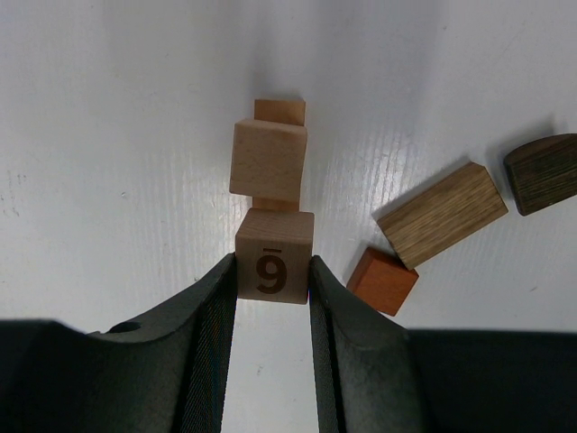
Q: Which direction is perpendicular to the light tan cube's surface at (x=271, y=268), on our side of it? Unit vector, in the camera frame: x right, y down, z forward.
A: [-0.06, 0.37, -0.93]
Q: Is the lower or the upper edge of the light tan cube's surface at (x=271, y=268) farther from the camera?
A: The lower edge.
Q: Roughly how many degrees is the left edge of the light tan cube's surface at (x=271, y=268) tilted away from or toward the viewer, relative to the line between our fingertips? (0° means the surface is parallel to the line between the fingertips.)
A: Away from the viewer by 3°.
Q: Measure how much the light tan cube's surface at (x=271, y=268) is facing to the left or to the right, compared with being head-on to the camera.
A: To the left by 7°.
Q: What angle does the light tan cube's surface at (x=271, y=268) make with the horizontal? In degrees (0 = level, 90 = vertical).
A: 3°.
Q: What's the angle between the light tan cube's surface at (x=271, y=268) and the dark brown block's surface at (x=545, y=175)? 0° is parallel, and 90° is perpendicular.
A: 3°.
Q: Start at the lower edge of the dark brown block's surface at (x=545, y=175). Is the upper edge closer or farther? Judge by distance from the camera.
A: Closer.
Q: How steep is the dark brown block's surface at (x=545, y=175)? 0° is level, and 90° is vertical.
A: 2°.
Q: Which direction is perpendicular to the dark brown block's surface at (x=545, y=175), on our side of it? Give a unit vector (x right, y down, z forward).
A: [-0.05, 0.33, -0.94]
